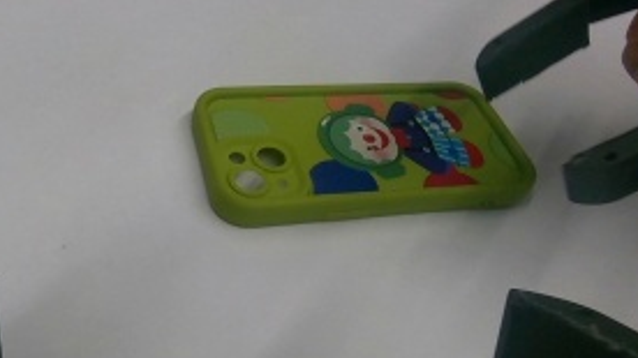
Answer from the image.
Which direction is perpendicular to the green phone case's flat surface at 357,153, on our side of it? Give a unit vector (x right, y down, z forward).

[0.28, -0.66, -0.70]

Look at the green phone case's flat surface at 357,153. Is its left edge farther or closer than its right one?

closer

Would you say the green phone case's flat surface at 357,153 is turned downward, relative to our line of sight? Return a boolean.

false

